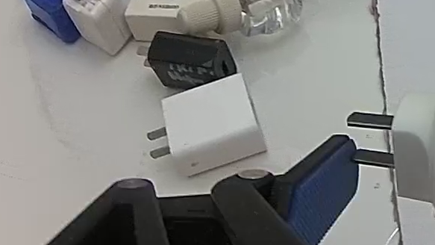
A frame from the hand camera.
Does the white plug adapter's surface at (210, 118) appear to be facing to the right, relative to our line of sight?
No.

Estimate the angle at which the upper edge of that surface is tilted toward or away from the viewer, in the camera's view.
Away by 32 deg.

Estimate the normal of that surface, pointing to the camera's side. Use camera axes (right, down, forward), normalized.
(-0.29, -0.50, -0.81)

